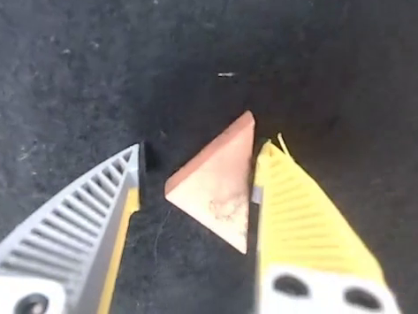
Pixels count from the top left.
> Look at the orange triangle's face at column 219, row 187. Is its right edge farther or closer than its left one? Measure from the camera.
Farther
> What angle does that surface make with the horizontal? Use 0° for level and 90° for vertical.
4°
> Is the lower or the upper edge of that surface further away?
The lower edge
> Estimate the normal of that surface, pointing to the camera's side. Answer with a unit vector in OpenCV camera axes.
x=0.15, y=0.51, z=-0.85
